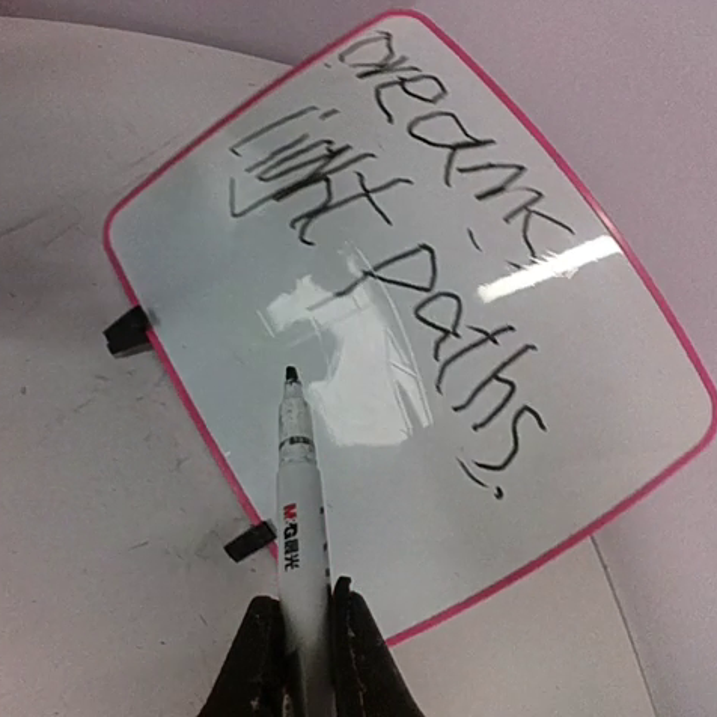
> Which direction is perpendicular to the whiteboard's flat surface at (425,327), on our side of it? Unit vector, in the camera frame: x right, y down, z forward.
(-0.17, -0.05, -0.99)
